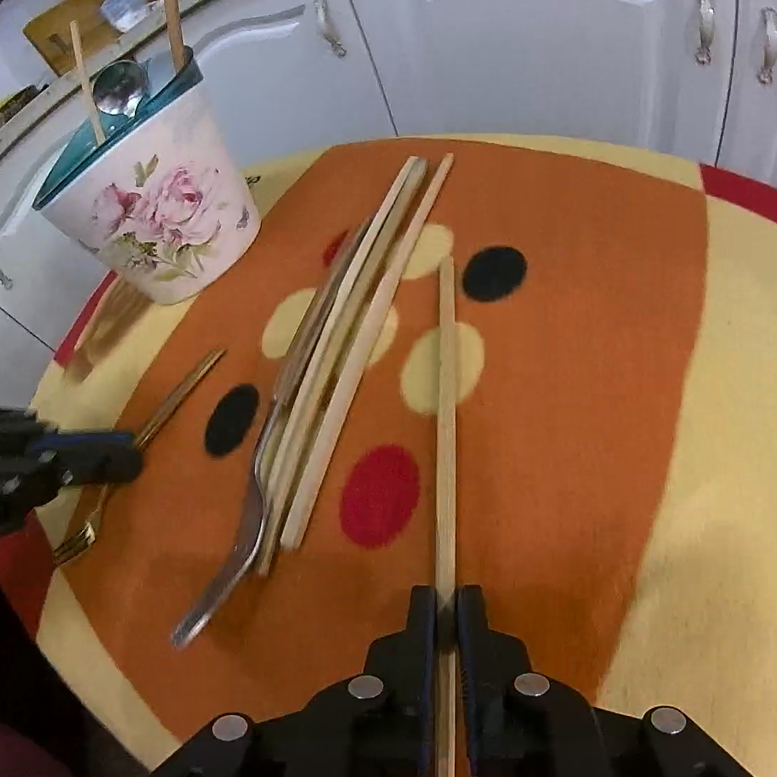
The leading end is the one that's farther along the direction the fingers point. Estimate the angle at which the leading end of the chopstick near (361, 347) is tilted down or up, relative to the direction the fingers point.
Up by 58 degrees
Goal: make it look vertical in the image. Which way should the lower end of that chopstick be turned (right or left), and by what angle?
Turn it right by 22 degrees
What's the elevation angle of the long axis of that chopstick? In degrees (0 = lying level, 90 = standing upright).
0 degrees
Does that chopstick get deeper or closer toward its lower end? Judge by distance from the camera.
Closer
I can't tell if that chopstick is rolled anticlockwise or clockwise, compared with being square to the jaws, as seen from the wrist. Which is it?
Clockwise
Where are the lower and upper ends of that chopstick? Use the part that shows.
(289, 550) and (453, 154)
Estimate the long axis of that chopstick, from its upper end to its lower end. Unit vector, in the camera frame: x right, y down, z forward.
(-0.29, 0.84, -0.46)
